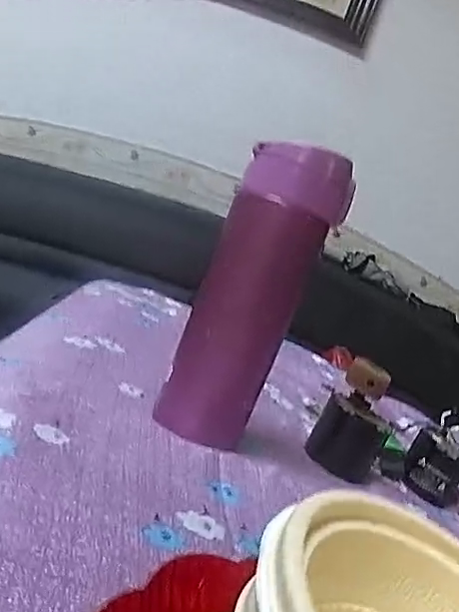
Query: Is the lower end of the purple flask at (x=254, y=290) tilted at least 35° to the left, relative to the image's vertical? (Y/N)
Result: N
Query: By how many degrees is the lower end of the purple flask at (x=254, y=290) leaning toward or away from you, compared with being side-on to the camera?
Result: 2° away
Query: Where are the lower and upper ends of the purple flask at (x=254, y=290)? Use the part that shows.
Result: (x=192, y=441) and (x=311, y=142)
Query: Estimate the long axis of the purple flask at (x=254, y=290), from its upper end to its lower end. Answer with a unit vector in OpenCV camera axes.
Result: x=-0.37, y=0.93, z=0.07
